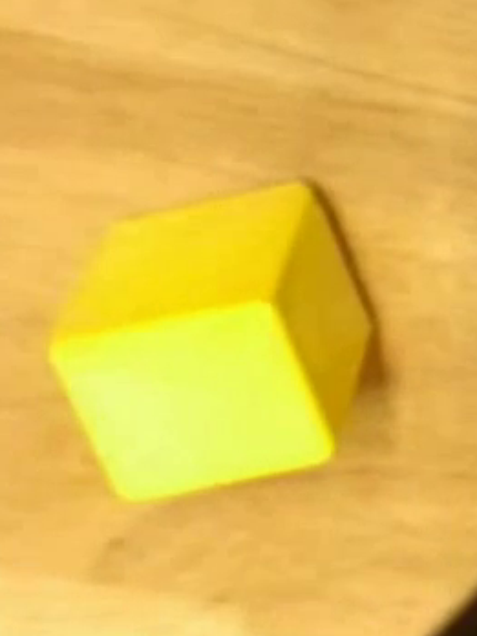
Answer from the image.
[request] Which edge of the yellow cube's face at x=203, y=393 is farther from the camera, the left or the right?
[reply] Left.
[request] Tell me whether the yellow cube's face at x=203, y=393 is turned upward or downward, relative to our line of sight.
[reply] Down.
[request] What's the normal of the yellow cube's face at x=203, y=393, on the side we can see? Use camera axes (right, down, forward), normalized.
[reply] x=-0.40, y=0.39, z=-0.83
